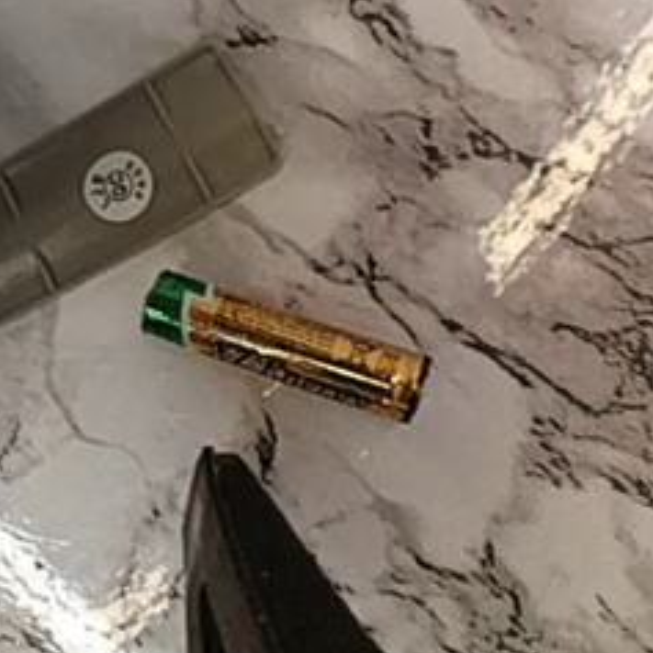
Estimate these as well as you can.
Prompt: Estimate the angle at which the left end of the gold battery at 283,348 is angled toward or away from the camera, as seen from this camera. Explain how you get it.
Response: Ends: left 144,300; right 423,392
Axis, right to left (right, down, forward): (-0.95, -0.31, 0.06)
Result: 5° away.

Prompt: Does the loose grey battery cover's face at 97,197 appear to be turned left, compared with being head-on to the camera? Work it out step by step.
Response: Normal (right, down, forward): (-0.11, 0.05, -0.99)
Result: Yep.

